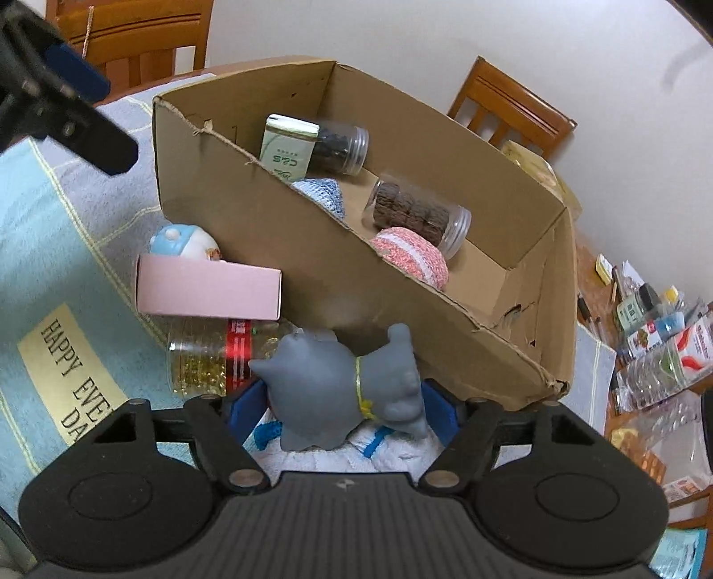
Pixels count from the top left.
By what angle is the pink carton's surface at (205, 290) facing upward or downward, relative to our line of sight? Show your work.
Normal (right, down, forward): [0.67, -0.05, -0.74]
Result: 4° up.
